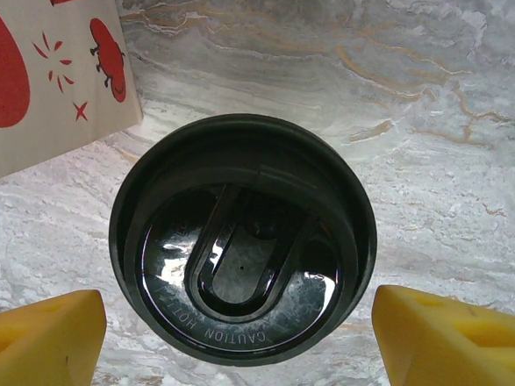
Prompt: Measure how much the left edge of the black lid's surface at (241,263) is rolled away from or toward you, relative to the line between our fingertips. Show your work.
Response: Normal (right, down, forward): [0.04, 0.38, -0.93]
Line between the fingertips: [1.00, -0.02, 0.06]
Result: Away from me by 1 deg.

